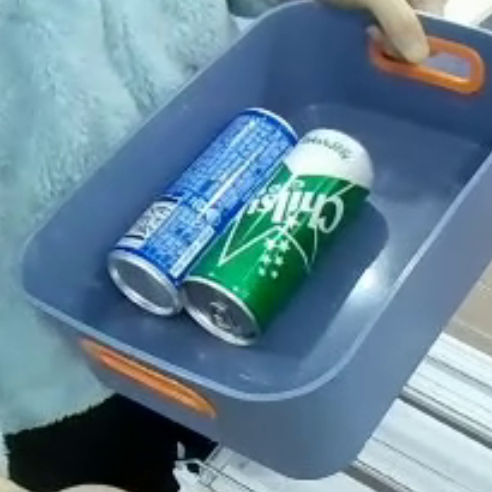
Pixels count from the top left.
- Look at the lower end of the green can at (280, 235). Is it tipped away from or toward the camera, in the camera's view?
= toward
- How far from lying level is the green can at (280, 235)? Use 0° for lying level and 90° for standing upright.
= 2 deg
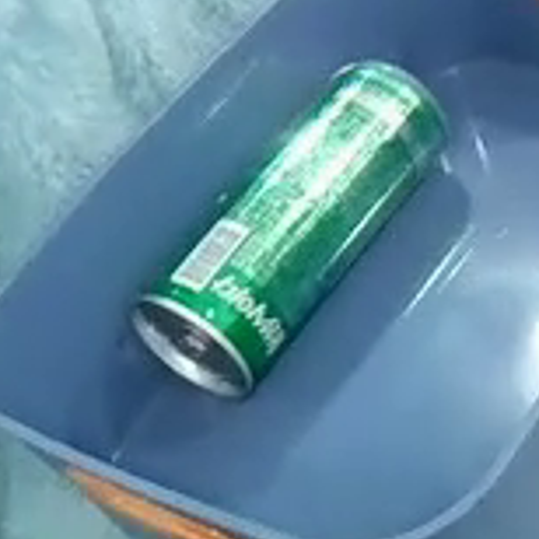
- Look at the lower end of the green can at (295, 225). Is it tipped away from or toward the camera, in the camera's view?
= toward
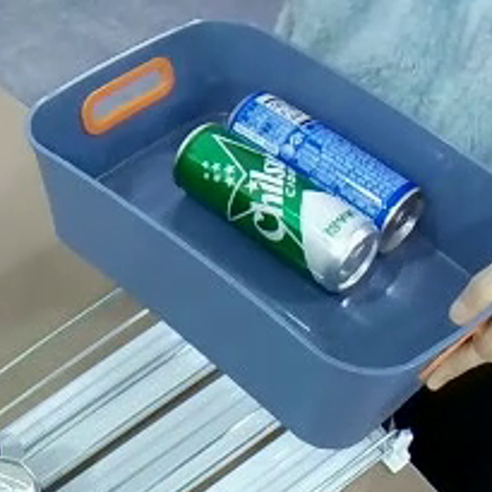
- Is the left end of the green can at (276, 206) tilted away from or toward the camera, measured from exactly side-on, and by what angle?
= away by 24 deg
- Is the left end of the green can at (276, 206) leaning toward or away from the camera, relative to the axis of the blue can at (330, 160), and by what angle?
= 0 deg
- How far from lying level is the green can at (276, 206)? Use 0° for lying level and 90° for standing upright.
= 1 deg
